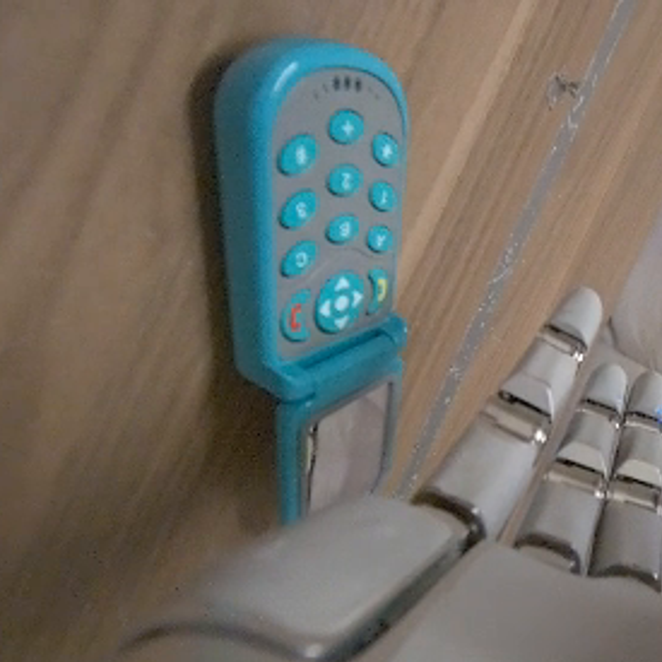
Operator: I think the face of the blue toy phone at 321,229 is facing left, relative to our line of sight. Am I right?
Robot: No
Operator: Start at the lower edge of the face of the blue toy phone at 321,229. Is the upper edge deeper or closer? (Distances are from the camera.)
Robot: Closer
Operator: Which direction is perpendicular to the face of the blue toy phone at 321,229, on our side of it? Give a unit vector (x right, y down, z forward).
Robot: [0.71, 0.39, -0.59]
